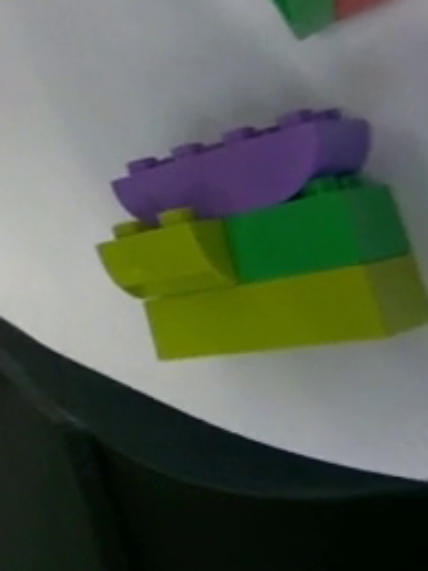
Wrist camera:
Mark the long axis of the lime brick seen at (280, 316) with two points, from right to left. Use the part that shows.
(427, 293) and (152, 335)
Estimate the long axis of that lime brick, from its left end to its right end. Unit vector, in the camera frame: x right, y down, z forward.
x=0.86, y=-0.21, z=-0.46
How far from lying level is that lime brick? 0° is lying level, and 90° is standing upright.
2°.
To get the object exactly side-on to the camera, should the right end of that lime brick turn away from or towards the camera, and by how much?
Turn it away from the camera by 25°.
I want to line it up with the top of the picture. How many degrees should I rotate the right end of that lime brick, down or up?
Turn it down by 9°.
